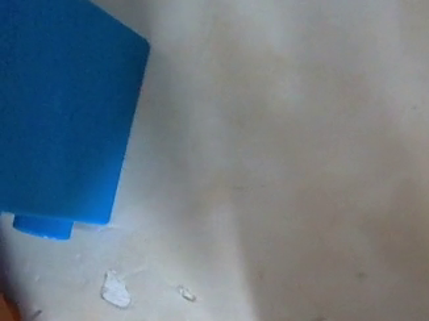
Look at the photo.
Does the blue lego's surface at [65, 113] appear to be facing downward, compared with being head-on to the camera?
Yes
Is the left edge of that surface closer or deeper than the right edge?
Closer
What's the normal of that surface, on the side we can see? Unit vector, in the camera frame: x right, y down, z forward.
[0.87, 0.19, -0.46]
